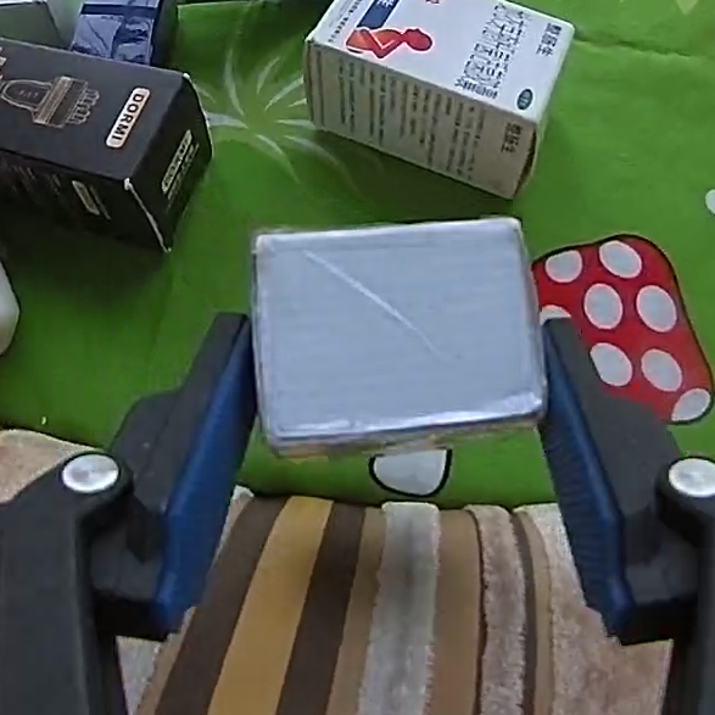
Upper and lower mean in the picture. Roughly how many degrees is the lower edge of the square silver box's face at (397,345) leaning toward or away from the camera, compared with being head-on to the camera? 12 deg toward the camera
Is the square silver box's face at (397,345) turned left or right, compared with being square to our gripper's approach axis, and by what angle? 1 deg right
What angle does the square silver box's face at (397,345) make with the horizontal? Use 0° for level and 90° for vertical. 9 deg
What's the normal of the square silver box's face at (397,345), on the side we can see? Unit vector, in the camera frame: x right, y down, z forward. (-0.04, -0.19, -0.98)
